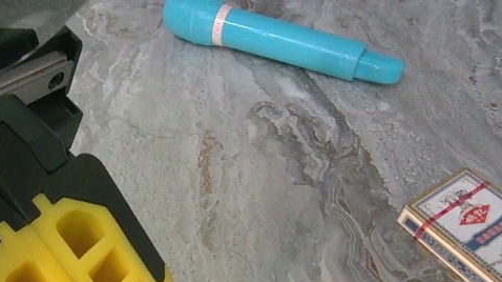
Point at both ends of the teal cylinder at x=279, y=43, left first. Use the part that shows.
x=162, y=15 and x=403, y=72
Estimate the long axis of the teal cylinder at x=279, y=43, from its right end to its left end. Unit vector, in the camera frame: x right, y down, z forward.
x=-0.92, y=-0.31, z=0.24
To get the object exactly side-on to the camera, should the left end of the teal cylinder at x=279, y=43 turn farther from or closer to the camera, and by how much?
Turn it closer to the camera by 16 deg.
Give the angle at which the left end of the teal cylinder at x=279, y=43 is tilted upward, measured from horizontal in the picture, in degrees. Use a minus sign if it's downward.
13
